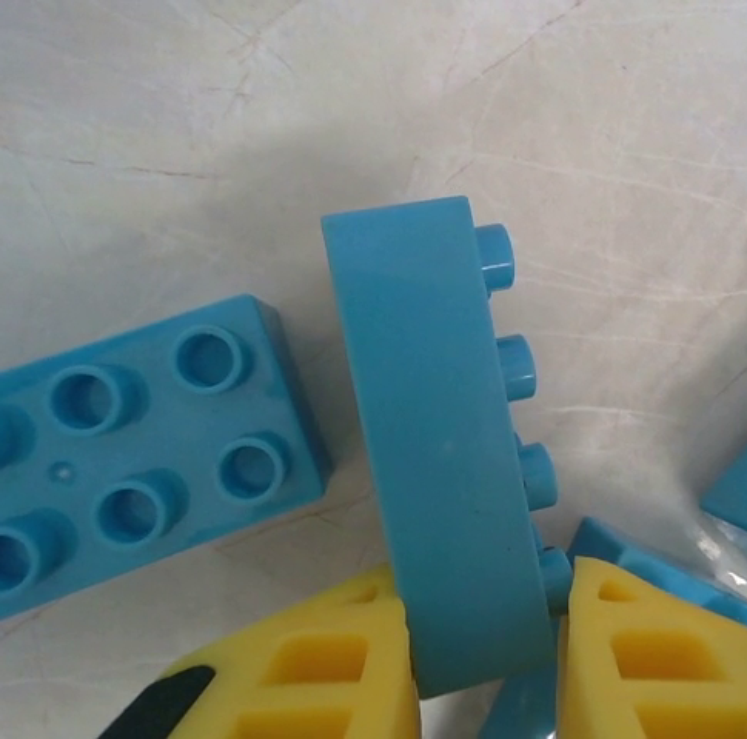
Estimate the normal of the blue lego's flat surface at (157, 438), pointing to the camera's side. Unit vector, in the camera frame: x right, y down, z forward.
x=-0.02, y=0.04, z=-1.00
